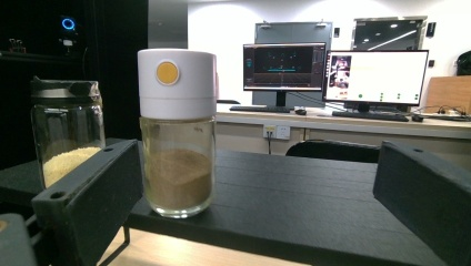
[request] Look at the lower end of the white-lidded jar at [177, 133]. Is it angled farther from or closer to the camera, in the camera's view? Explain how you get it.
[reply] Ends: lower [181, 217]; upper [174, 49]
Axis, upper to lower (right, down, forward): [-0.02, 0.97, 0.25]
Result: farther
